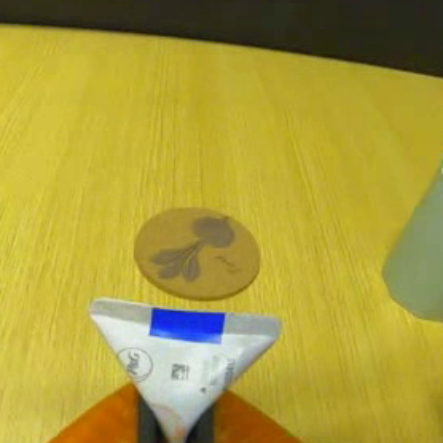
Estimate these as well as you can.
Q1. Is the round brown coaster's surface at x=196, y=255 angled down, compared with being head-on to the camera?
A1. no

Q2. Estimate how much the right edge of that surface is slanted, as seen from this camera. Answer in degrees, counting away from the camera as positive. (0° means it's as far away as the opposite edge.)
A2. 12

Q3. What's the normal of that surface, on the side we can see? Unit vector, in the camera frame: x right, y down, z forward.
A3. x=0.20, y=-0.68, z=-0.71

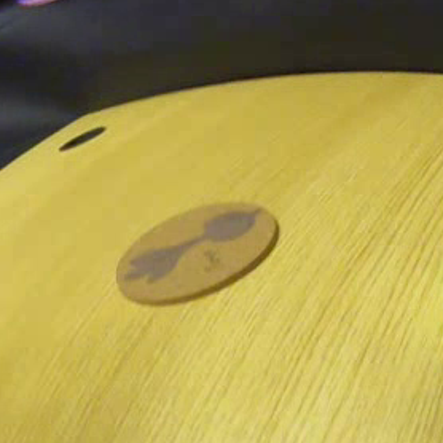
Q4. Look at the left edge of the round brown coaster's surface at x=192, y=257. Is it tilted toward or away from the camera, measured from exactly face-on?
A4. away

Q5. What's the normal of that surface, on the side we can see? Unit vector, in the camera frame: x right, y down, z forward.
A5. x=-0.30, y=-0.79, z=-0.53

